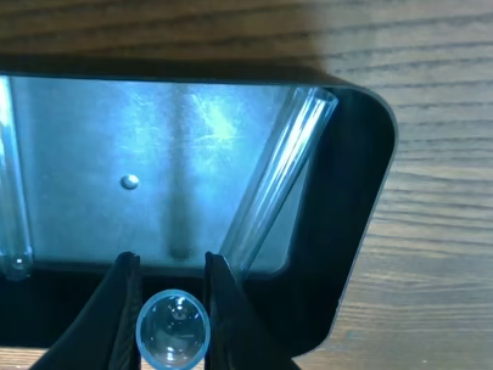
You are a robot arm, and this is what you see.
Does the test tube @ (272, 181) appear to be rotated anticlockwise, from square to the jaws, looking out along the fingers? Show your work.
Ends: lower (227, 273); upper (319, 87)
Axis, upper to lower (right, down, forward): x=-0.37, y=0.80, z=0.46
Fingers: x=-0.14, y=-0.54, z=0.83
Result: no
